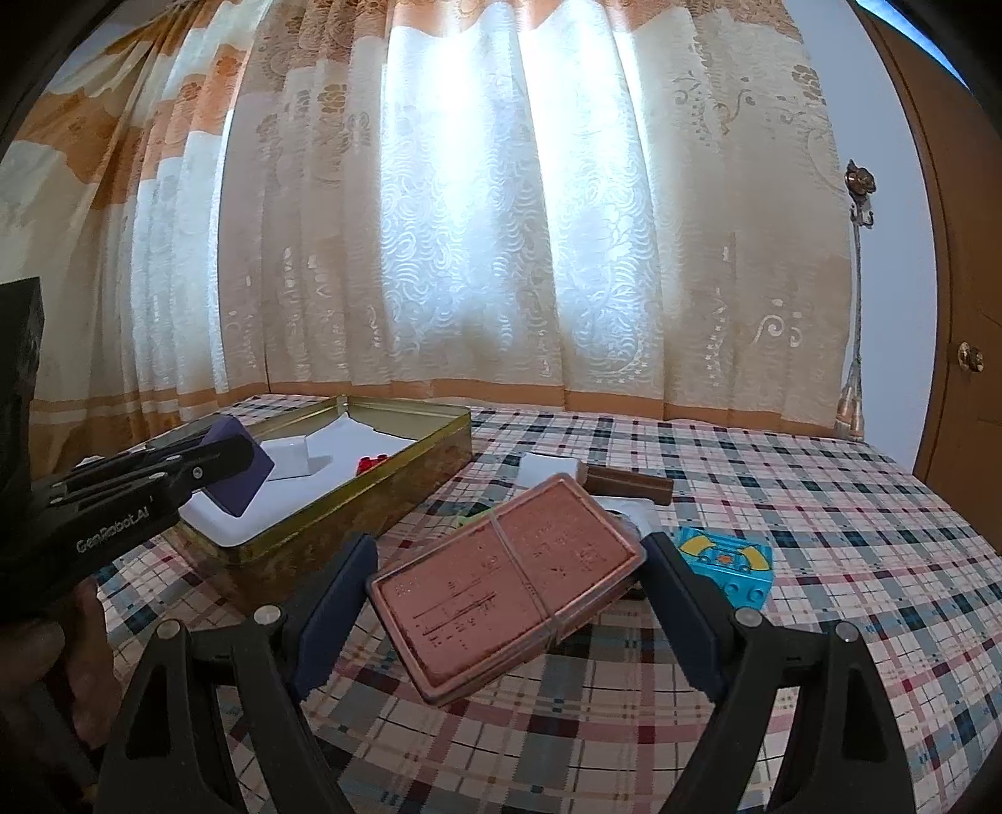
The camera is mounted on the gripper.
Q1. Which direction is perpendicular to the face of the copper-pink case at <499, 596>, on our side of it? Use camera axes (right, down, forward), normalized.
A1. (-0.05, -0.76, -0.64)

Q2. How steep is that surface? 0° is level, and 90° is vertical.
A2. 25°

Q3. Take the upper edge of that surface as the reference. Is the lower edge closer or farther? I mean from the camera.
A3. closer

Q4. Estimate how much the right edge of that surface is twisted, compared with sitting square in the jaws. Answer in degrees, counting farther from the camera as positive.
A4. -2

